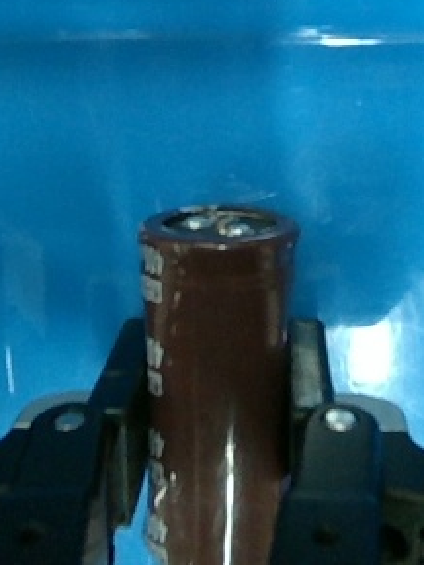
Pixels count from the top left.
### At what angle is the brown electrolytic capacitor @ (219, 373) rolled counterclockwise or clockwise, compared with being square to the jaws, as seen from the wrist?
CW by 1 degree.

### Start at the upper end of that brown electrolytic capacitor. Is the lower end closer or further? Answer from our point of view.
Further.

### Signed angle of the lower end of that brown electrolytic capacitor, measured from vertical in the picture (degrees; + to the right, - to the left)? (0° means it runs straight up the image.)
0

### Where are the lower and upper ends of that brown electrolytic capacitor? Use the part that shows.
(220, 564) and (219, 207)

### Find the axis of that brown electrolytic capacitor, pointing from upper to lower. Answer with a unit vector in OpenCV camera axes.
[0.01, 0.95, 0.31]

